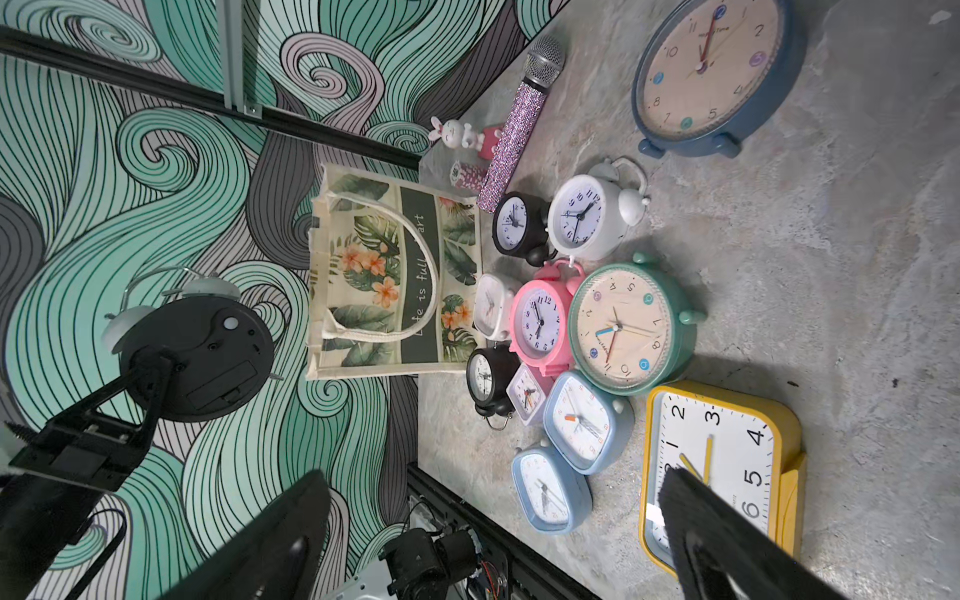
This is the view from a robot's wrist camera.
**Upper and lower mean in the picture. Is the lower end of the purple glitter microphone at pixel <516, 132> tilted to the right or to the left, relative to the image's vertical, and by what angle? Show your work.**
Ends: lower <485, 210>; upper <554, 39>
Result: left by 22°

